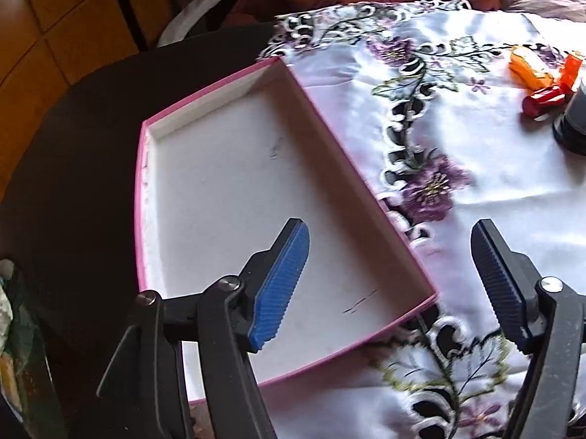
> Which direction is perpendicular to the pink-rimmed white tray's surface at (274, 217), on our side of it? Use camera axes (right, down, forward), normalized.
x=-0.31, y=-0.45, z=-0.84
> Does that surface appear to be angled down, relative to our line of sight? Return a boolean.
False
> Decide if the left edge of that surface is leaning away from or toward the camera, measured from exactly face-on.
Away from the camera
